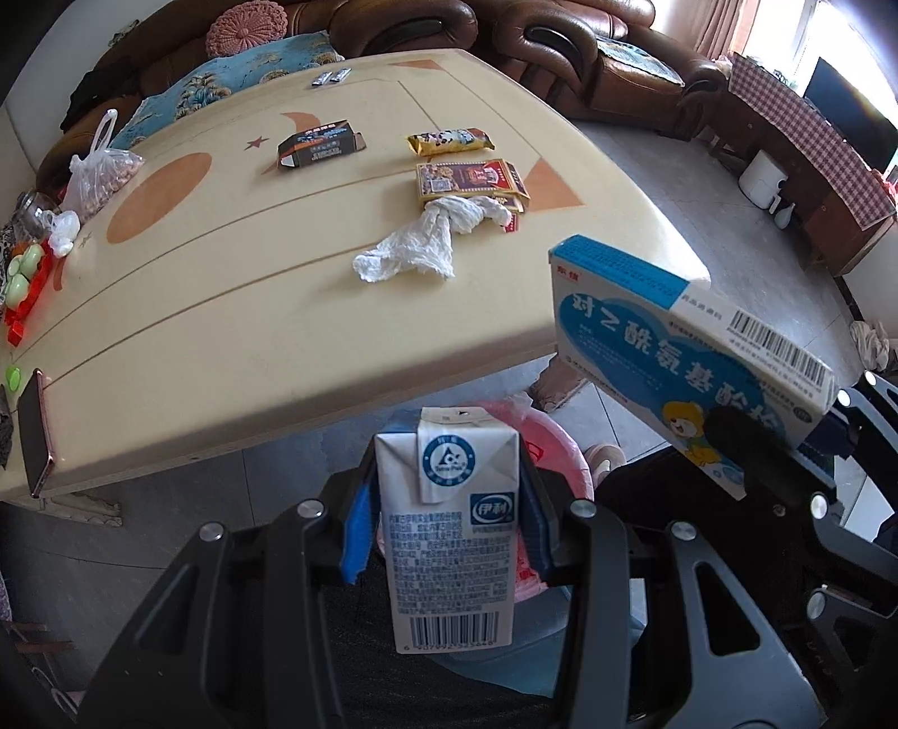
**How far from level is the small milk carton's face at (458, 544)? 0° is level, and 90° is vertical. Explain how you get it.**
Normal (right, down, forward): [0.07, -0.03, -1.00]
Up: [0.05, -0.40, -0.91]
Result: 22 degrees.

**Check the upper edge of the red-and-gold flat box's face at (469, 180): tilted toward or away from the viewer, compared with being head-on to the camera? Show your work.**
Normal (right, down, forward): [0.00, -0.40, -0.92]
Result: Away.

